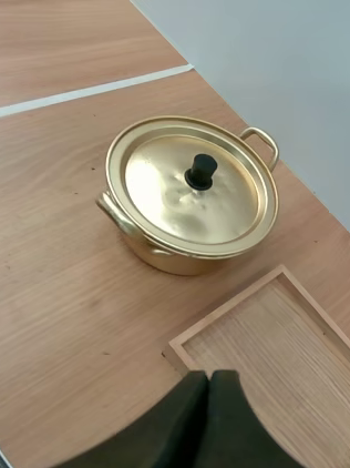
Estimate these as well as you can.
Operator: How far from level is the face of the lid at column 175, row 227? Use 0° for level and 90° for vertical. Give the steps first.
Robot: Normal (right, down, forward): (0.23, -0.57, -0.79)
Up: (0.23, -0.57, -0.79)
Result: 0°
